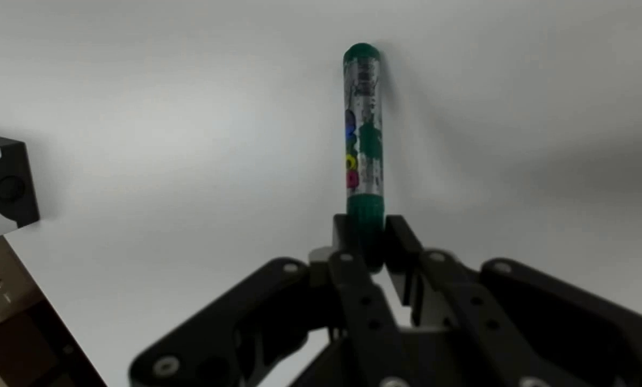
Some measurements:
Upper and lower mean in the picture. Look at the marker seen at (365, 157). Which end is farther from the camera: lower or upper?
upper
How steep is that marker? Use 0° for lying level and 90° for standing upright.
36°
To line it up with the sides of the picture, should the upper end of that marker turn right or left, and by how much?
turn it right by 2°
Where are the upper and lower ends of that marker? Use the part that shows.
(361, 43) and (369, 266)
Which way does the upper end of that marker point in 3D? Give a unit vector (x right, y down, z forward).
x=0.00, y=-0.94, z=0.35
